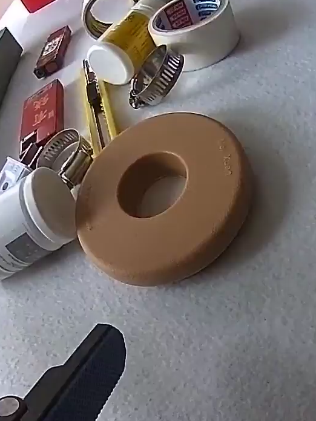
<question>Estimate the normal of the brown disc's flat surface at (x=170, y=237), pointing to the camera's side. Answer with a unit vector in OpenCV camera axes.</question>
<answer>[-0.42, -0.46, -0.78]</answer>
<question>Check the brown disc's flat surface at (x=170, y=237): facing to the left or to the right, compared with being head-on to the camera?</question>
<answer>left</answer>
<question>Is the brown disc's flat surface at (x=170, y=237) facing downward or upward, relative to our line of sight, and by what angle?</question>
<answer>25 deg up</answer>
